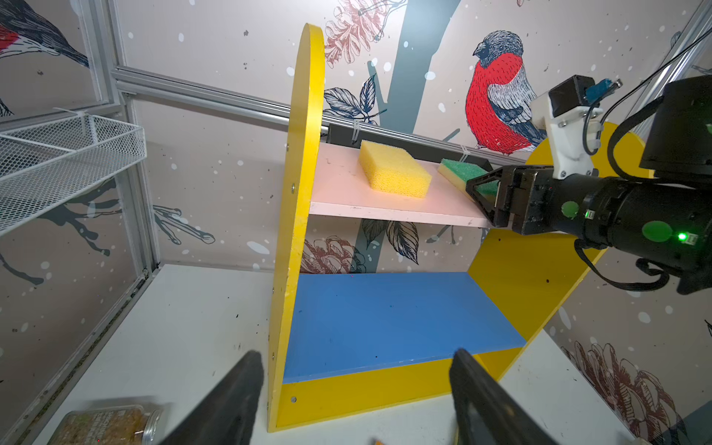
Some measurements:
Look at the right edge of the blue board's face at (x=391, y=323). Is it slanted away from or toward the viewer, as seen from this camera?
away from the viewer

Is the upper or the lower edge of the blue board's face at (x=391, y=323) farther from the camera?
the upper edge

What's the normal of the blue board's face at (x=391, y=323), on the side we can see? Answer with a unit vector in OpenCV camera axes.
x=0.23, y=-0.84, z=-0.49

